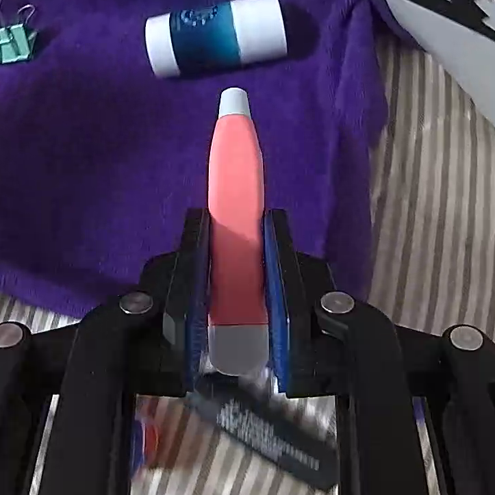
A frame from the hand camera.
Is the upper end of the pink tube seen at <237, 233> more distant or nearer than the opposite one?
More distant.
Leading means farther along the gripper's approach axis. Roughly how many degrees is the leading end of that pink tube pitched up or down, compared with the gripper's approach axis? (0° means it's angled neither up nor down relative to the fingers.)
42° up.
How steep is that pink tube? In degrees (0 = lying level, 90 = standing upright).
1°.
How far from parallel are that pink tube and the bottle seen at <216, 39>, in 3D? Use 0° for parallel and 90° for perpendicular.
85°.
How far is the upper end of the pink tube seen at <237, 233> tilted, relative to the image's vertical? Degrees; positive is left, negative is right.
2
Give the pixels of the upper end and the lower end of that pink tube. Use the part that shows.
<232, 87> and <242, 376>
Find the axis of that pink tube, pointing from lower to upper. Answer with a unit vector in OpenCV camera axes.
(-0.04, -0.96, 0.27)
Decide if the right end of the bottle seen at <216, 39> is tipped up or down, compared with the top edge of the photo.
Up.
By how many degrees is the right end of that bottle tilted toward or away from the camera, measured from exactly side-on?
5° toward.
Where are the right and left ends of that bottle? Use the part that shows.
<287, 25> and <147, 55>
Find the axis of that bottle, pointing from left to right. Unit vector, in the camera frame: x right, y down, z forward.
(0.98, -0.17, -0.10)
